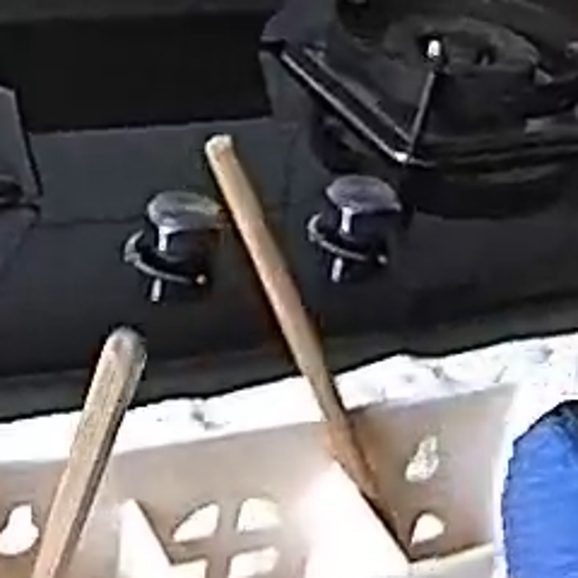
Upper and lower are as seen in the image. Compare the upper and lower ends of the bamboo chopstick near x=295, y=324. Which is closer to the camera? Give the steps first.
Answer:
Ends: upper x=213, y=134; lower x=374, y=514
Axis, lower to upper (right, down, forward): [-0.36, -0.83, -0.42]
Result: The upper end
